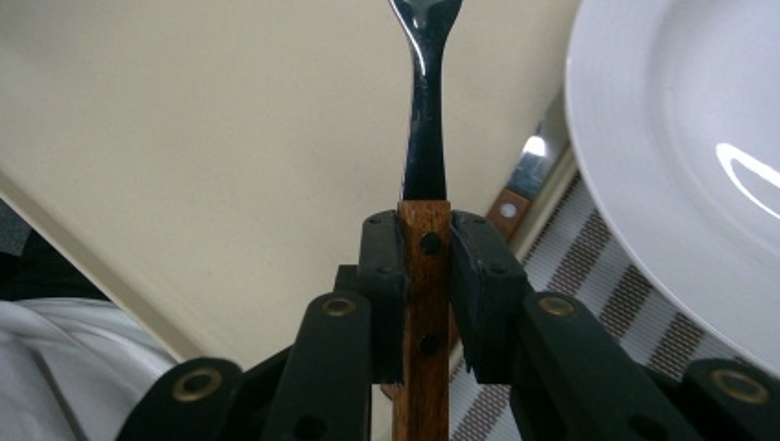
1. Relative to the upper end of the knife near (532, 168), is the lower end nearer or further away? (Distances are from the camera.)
nearer
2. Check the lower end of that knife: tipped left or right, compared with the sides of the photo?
left
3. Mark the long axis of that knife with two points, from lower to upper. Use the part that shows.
(497, 236) and (570, 94)
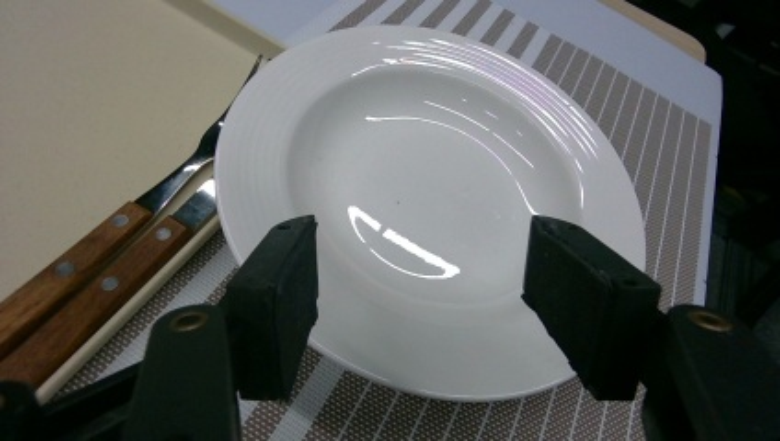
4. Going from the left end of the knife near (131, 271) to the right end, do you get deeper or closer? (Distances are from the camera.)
deeper
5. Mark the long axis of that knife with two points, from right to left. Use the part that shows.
(222, 188) and (8, 382)
